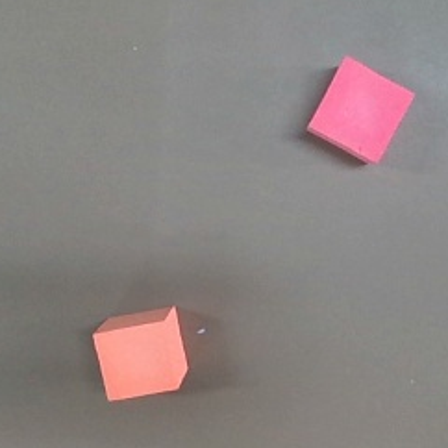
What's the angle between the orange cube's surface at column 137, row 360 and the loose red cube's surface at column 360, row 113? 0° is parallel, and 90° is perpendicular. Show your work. Normal (right, down, forward): [-0.06, 0.07, -1.00]
Other normal: [-0.11, 0.07, -0.99]
Result: 3 degrees
